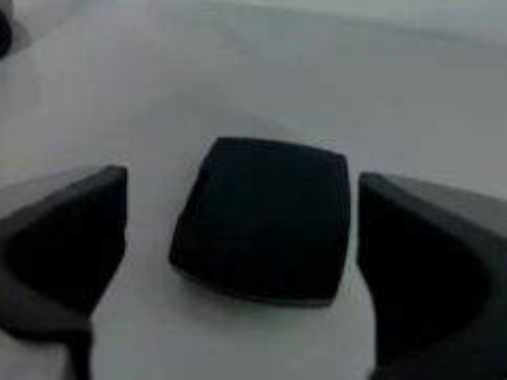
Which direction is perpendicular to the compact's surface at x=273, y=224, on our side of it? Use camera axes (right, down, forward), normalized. x=-0.06, y=-0.47, z=-0.88
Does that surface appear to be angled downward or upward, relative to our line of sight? up
